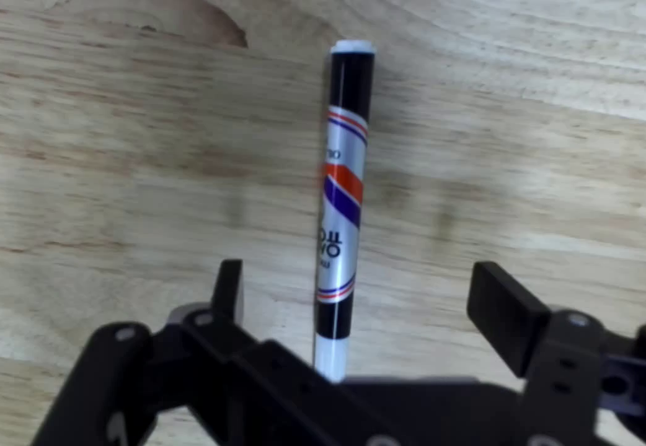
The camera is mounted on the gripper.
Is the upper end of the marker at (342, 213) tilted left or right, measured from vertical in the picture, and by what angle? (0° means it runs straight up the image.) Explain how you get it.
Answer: Ends: upper (354, 40); lower (330, 381)
Result: 4° right.
